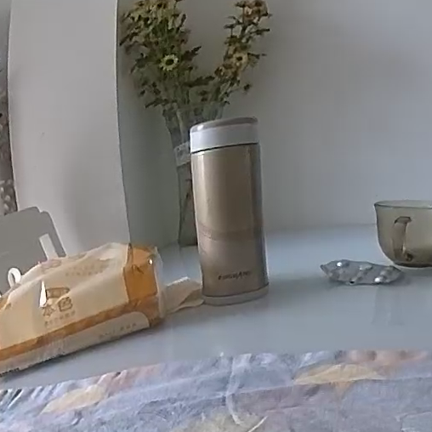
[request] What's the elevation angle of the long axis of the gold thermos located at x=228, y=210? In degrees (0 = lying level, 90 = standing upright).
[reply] 88 degrees
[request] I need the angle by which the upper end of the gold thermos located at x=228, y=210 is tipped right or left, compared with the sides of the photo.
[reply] 5 degrees left
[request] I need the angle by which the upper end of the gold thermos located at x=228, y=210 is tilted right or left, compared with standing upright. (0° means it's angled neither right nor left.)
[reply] 1 degree left
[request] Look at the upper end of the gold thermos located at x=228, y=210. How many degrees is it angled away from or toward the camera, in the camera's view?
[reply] 3 degrees toward the camera
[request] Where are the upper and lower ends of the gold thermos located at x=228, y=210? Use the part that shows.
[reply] x=221, y=118 and x=238, y=302
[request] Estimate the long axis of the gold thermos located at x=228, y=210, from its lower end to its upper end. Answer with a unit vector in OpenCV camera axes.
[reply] x=-0.15, y=-0.99, z=-0.05
